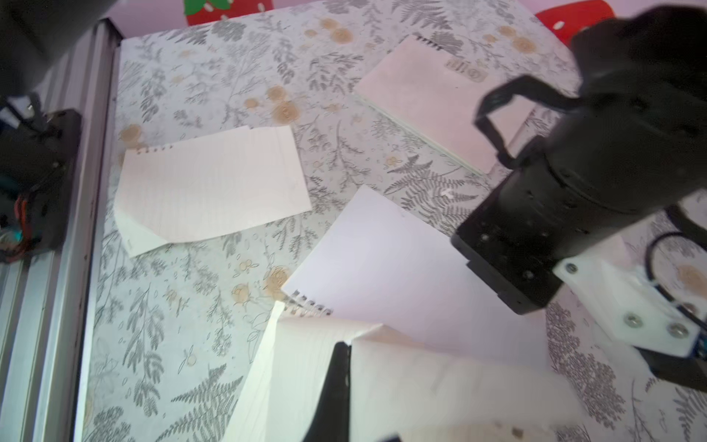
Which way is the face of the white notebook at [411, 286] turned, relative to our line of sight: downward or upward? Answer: upward
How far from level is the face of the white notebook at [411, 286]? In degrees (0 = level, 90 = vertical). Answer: 0 deg
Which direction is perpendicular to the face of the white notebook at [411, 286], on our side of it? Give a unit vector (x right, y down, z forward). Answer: x=0.01, y=-0.42, z=-0.91
